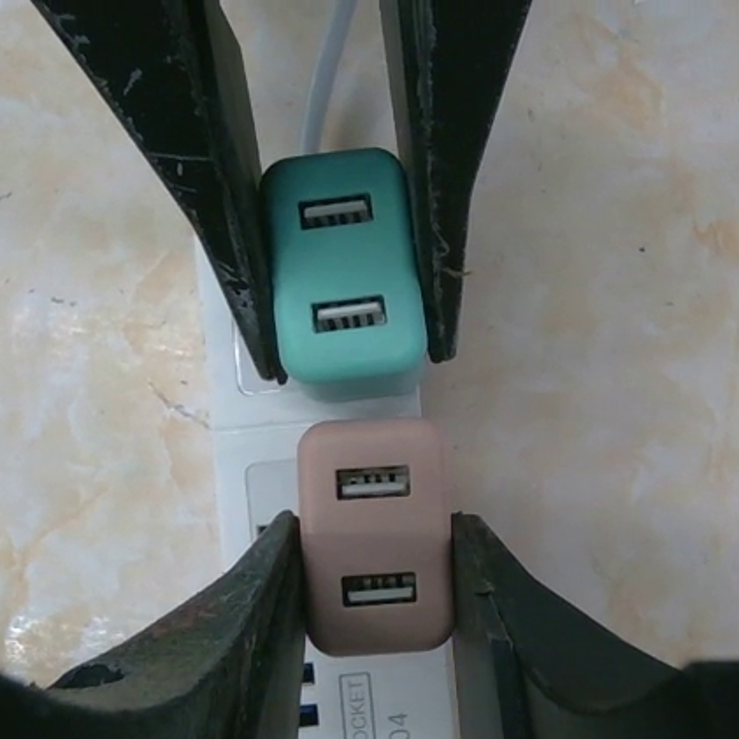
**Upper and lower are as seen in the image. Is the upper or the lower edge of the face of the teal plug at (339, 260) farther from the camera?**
the upper edge

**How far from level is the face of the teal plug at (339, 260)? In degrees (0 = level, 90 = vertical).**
3°

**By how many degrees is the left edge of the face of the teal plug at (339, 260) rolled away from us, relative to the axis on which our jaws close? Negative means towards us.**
1

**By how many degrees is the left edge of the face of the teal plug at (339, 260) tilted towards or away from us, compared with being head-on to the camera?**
away from us by 5°

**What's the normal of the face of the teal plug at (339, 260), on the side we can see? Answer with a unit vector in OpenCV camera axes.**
x=-0.05, y=-0.13, z=-0.99

